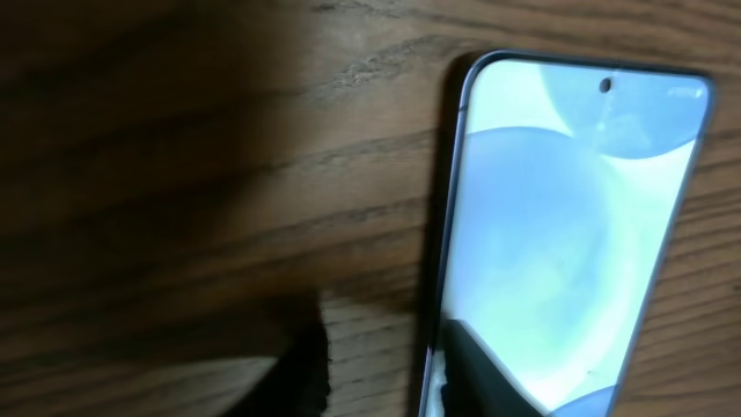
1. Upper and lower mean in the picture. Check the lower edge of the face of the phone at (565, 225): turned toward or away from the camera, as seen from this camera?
Away from the camera.
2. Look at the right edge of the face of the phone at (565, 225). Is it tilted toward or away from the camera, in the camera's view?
Away from the camera.
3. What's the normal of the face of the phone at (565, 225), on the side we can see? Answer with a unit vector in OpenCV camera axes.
(0.25, 0.30, -0.92)
